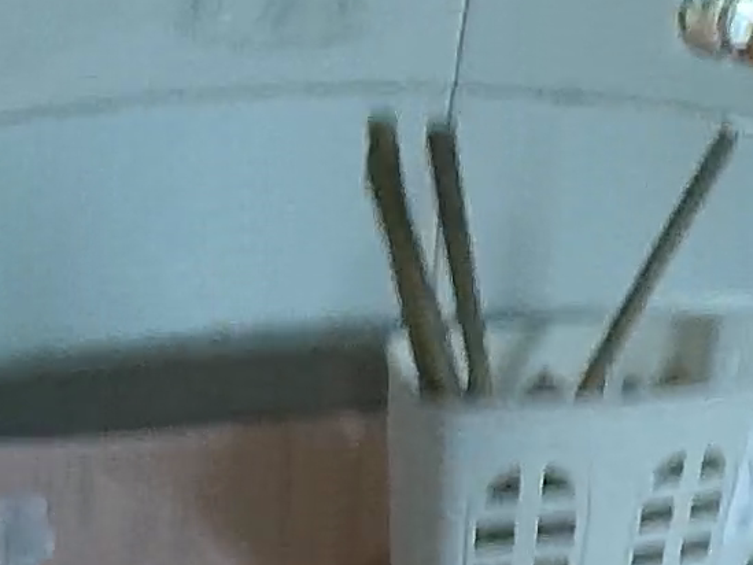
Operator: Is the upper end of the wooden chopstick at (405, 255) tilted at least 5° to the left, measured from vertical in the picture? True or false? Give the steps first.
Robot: Ends: upper (371, 116); lower (443, 395)
Result: true
